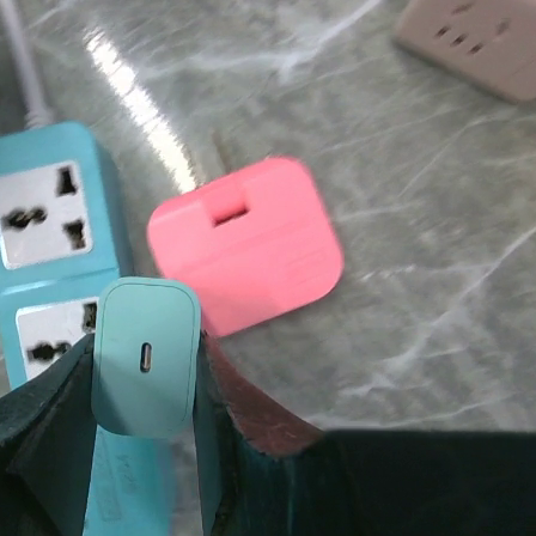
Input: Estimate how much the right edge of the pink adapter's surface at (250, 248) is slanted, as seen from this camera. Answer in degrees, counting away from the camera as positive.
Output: 4
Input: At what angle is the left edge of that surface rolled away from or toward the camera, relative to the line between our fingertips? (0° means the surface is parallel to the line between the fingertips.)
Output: away from the camera by 6 deg
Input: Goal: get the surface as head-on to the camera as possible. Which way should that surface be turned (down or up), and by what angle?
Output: turn it down by 4 deg
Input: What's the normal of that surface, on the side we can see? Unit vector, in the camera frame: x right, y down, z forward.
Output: [0.11, -0.03, -0.99]
